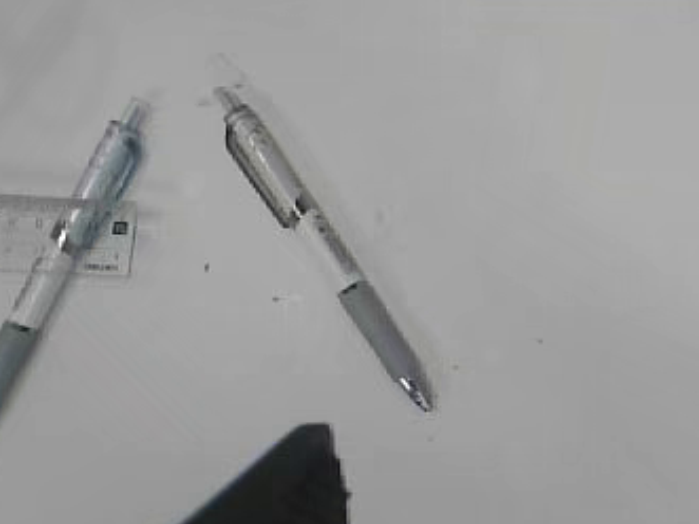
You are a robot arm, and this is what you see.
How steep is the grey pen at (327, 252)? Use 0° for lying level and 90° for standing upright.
1 deg
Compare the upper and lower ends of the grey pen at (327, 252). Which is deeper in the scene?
Upper
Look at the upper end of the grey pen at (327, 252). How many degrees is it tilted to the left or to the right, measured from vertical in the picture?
Left by 35 deg
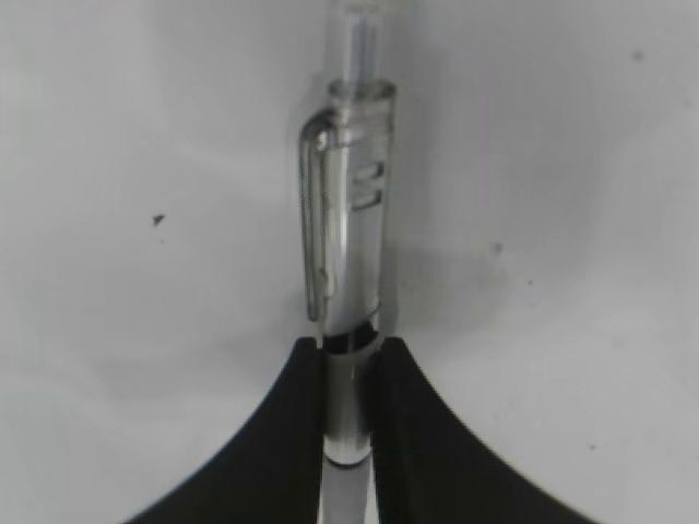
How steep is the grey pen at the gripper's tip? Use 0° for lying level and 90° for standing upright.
10 deg
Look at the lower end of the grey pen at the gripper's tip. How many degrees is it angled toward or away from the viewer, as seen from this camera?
Away by 29 deg
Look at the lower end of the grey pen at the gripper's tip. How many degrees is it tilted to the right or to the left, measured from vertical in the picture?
Left by 1 deg
